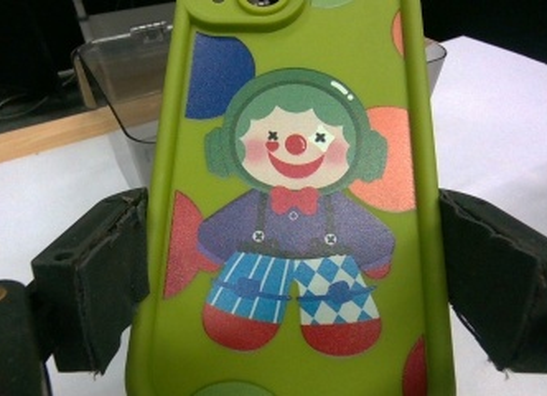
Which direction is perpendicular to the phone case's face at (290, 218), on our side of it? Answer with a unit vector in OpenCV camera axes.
(0.00, -0.22, -0.98)
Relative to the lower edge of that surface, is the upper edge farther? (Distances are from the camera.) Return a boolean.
True
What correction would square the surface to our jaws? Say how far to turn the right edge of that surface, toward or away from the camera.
Turn it away from the camera by 3°.
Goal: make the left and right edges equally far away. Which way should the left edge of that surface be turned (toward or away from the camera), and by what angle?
Turn it away from the camera by 3°.
